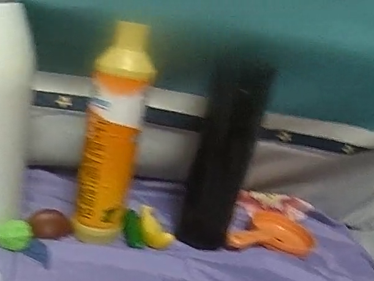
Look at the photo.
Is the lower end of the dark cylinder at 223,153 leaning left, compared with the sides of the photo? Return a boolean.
true
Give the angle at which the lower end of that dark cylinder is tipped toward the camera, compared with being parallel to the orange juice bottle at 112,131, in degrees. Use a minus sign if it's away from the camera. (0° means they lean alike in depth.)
-1
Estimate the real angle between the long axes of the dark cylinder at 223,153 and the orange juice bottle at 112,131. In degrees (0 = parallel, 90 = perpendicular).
2°
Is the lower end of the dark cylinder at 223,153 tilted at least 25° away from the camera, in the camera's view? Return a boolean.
false
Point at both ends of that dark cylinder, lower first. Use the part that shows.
196,248 and 249,59
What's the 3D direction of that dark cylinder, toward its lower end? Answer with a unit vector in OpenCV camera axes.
[-0.23, 0.94, 0.25]
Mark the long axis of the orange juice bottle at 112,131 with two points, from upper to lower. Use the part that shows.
135,23 and 91,242
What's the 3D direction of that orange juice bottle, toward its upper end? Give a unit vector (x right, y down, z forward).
[0.26, -0.94, -0.23]
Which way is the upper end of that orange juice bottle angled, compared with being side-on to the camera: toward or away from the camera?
toward
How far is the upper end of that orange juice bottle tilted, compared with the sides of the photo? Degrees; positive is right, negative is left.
11
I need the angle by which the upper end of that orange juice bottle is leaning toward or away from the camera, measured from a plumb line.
away by 4°
